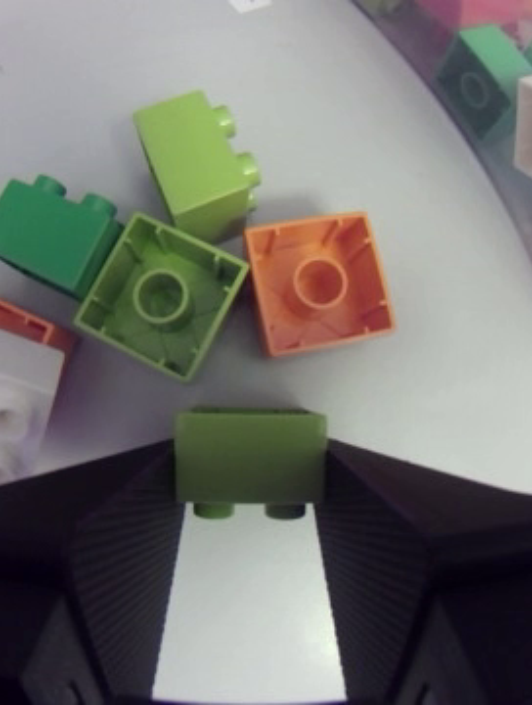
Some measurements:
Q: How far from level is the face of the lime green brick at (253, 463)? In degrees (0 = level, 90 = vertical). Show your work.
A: Normal (right, down, forward): x=0.08, y=0.02, z=-1.00
Up: x=0.08, y=-0.09, z=-0.99
Result: 6 degrees
